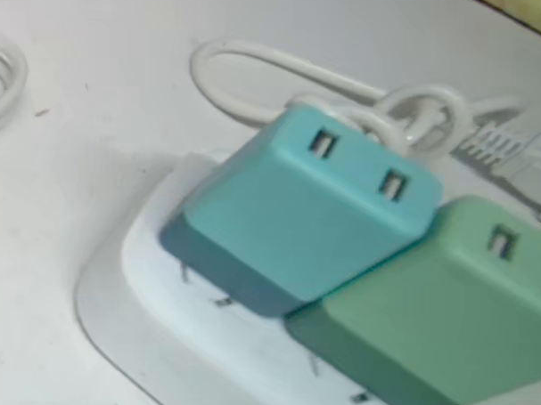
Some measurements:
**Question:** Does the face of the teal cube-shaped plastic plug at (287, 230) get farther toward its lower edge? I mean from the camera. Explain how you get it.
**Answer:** Normal (right, down, forward): [-0.22, 0.52, -0.82]
Result: yes

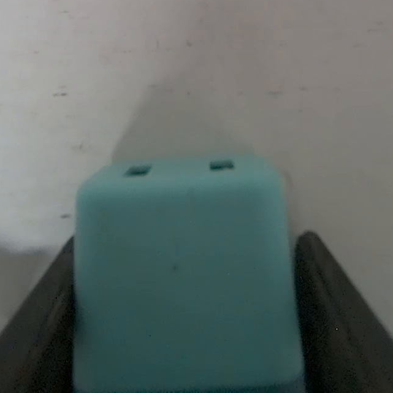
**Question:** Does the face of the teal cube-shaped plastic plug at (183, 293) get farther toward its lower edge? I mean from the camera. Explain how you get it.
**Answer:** Normal (right, down, forward): [0.00, 0.19, -0.98]
Result: yes

